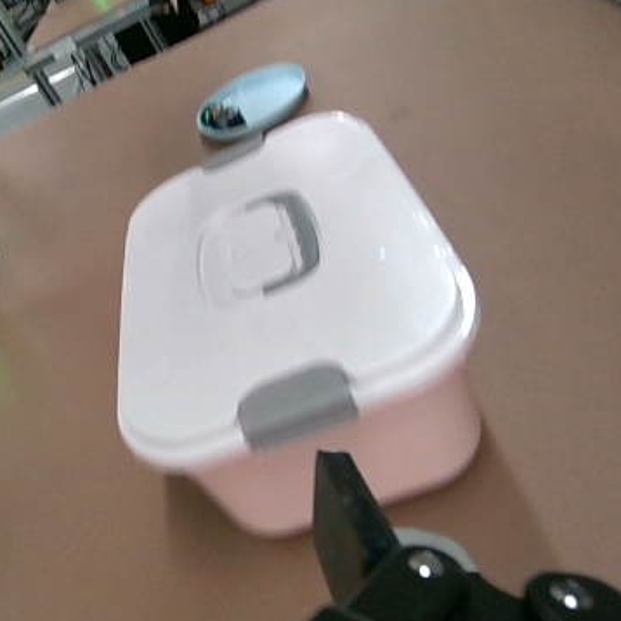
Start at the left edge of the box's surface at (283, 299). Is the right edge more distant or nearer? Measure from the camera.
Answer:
Nearer.
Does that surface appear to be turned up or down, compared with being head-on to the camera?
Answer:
Up.
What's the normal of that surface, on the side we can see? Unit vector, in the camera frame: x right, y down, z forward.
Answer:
(-0.33, -0.68, -0.66)
